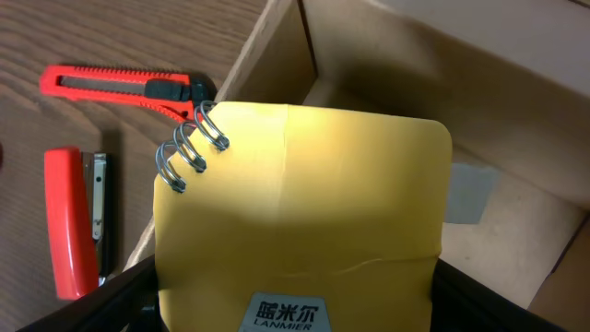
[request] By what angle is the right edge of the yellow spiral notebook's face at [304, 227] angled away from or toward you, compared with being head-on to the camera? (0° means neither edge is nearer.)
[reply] 2° away from me
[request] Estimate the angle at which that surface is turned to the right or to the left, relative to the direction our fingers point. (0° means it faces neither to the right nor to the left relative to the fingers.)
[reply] 0°
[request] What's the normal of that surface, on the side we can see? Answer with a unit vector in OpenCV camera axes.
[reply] [0.00, 0.04, -1.00]
